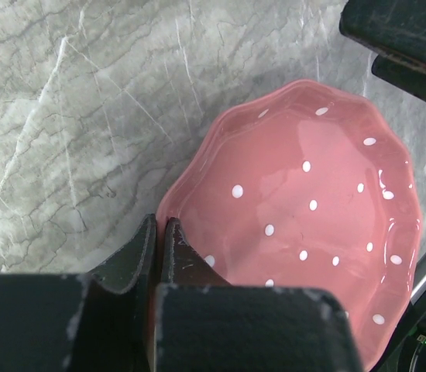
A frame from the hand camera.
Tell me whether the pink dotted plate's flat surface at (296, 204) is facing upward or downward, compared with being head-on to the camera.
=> Down.
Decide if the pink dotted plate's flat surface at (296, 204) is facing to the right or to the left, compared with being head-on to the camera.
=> Right.
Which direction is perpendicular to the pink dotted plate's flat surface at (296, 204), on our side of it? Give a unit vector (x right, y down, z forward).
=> [0.49, 0.12, -0.86]
